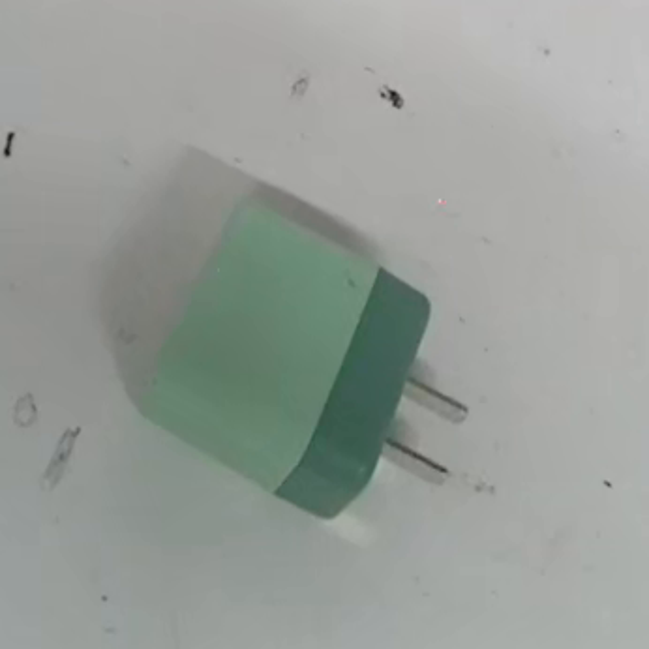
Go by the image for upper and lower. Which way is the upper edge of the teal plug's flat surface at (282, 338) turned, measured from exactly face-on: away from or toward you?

away

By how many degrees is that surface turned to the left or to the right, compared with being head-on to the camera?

right by 11 deg

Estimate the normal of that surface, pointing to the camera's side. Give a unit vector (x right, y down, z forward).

x=0.22, y=-0.27, z=-0.94

